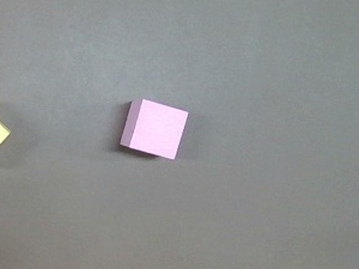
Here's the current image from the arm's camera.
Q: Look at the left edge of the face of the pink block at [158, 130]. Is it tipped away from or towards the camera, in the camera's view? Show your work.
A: Normal (right, down, forward): (0.30, 0.03, -0.95)
Result: towards
